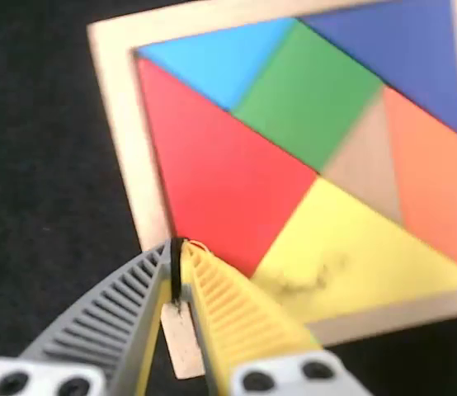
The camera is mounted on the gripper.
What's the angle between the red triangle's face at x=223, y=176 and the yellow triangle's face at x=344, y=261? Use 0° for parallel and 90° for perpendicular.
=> 1°
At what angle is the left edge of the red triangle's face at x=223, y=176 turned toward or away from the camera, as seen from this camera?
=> 6° toward the camera
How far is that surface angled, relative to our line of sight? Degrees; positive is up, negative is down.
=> -5
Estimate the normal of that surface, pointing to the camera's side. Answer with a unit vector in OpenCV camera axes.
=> [0.12, 0.14, -0.98]
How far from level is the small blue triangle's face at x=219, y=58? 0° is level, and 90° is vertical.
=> 1°
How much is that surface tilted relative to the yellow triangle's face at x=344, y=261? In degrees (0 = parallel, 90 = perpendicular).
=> 2°
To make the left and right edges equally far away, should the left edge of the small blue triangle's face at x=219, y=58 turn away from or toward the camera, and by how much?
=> Turn it 6° away from the camera
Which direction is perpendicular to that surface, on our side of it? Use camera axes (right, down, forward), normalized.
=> [0.13, 0.13, -0.98]
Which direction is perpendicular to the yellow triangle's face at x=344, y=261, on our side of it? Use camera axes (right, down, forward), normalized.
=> [0.10, 0.14, -0.98]
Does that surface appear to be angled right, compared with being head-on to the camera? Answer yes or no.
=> Yes
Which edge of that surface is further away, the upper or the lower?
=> The lower edge
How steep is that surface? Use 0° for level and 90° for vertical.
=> 1°
